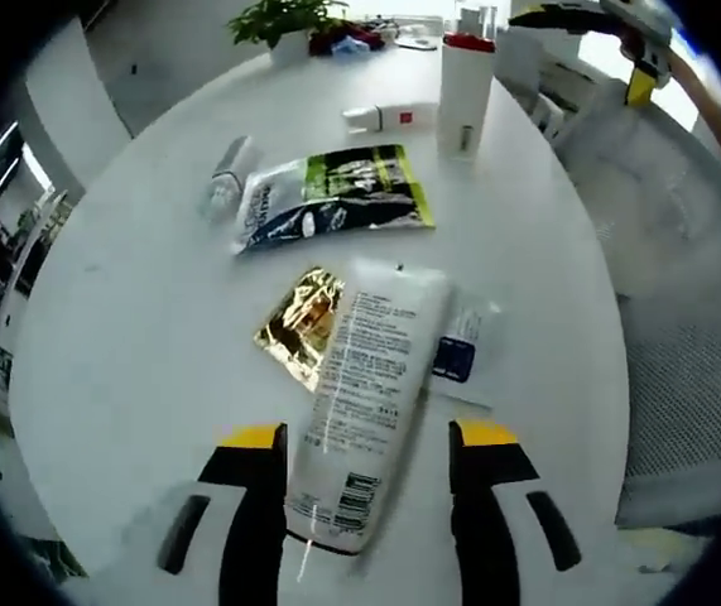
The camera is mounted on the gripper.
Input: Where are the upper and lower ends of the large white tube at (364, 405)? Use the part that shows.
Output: (405, 261) and (318, 543)
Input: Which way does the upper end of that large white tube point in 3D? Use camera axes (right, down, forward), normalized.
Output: [0.29, -0.83, 0.47]
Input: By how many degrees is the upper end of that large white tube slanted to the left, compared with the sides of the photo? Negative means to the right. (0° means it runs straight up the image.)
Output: -17
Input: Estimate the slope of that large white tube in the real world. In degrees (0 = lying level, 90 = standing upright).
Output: 4°
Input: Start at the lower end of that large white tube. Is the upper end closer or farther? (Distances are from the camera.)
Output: farther
